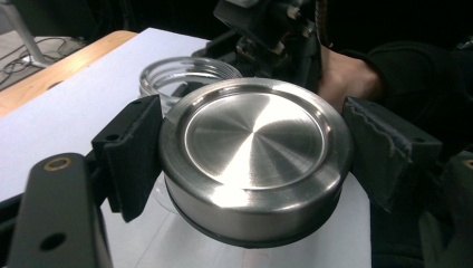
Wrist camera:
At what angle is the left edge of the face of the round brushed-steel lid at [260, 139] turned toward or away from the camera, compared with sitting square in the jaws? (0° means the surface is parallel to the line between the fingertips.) 2 degrees away
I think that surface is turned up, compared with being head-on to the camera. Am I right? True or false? True
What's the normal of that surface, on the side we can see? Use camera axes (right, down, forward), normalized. x=-0.04, y=-0.68, z=-0.74
